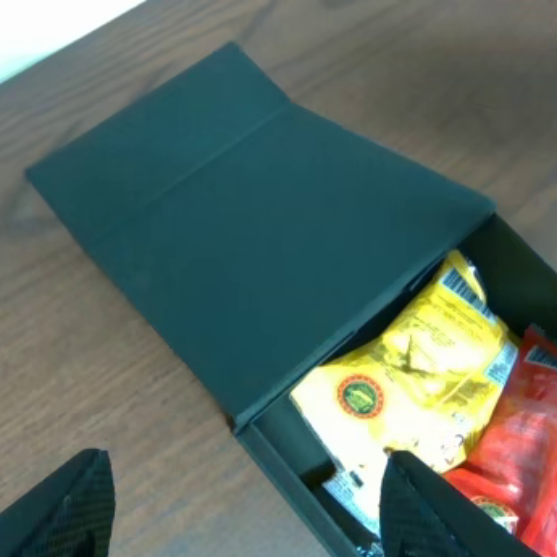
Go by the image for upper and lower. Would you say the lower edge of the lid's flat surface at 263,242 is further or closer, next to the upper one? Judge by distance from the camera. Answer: closer
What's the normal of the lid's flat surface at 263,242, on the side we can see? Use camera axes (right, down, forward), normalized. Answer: x=-0.16, y=-0.62, z=-0.77
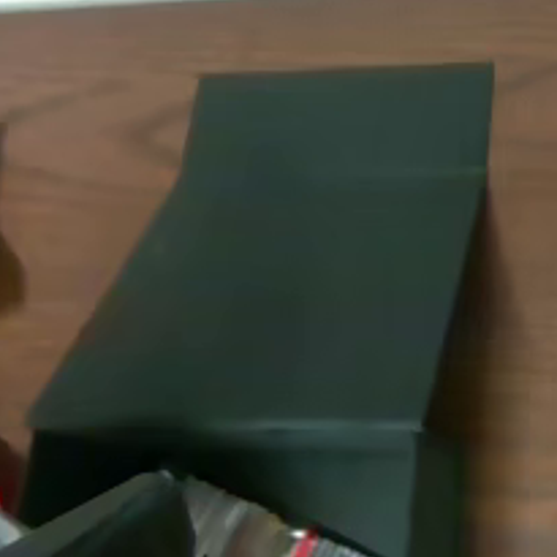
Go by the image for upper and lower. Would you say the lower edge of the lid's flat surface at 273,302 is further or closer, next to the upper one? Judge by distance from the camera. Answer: closer
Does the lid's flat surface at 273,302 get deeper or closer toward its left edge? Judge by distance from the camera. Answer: deeper
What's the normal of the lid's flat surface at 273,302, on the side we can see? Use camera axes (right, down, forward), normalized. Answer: x=-0.32, y=-0.69, z=-0.65
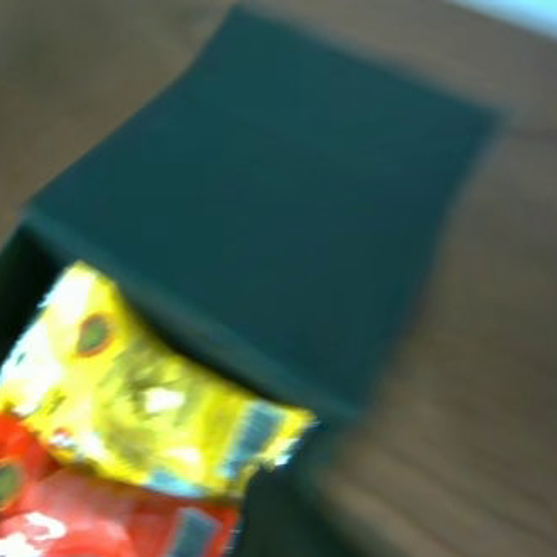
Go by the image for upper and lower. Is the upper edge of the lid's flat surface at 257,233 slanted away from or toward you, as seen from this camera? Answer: away from me
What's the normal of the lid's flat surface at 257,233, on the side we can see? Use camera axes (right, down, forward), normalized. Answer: x=0.34, y=-0.62, z=-0.71
